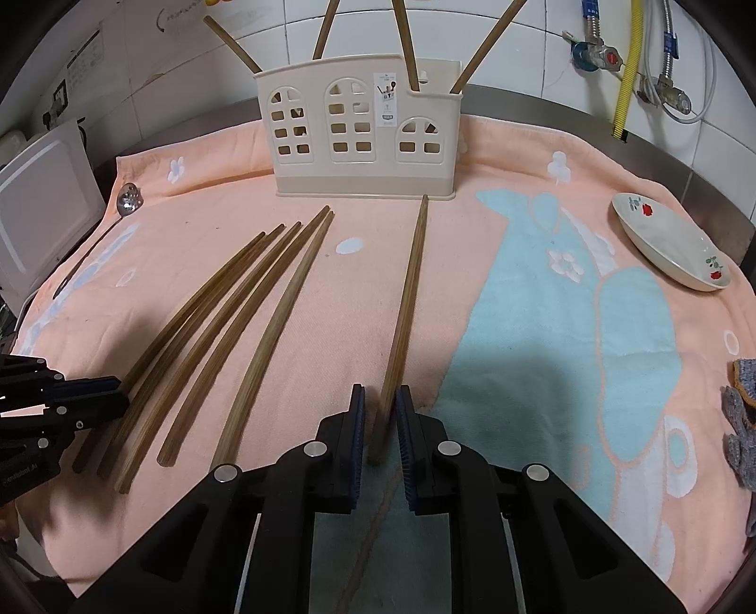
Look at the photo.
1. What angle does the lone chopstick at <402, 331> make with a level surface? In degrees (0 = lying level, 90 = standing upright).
0°
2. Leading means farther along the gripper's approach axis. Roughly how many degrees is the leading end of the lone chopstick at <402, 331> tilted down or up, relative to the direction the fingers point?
34° up
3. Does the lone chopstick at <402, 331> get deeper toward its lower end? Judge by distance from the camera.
no
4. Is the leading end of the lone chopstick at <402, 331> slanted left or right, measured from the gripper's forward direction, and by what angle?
14° right
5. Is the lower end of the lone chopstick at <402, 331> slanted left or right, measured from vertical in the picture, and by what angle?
11° left
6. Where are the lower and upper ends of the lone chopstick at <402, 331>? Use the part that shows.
<373, 465> and <426, 196>
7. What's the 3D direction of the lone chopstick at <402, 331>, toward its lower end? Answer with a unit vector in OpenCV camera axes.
x=-0.20, y=0.71, z=-0.68
